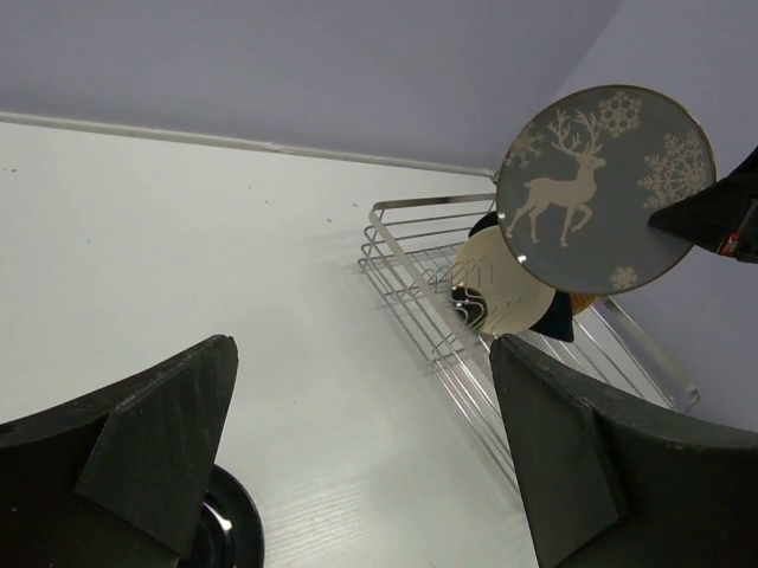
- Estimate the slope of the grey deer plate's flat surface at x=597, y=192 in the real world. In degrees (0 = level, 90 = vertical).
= 78°.
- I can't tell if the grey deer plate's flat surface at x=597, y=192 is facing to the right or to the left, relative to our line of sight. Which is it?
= Left.
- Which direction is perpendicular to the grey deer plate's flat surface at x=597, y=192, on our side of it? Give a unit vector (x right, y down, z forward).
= [-0.62, 0.08, -0.78]
